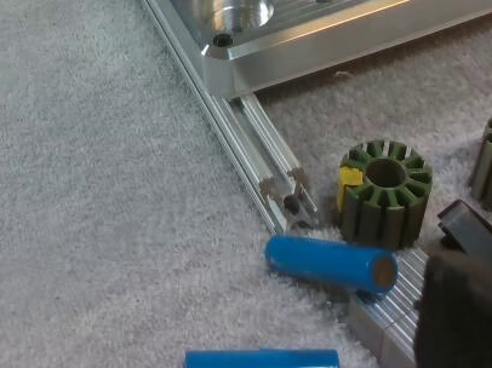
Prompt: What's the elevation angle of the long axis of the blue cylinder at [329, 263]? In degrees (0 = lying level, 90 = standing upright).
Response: 31°

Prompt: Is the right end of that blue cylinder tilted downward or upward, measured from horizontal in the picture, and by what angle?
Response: Downward by 11°

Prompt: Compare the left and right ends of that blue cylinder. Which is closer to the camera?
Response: The right end

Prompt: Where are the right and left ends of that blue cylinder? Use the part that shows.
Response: [396, 276] and [265, 251]

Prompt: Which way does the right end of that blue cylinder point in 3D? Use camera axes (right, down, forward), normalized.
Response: [0.71, 0.05, -0.70]

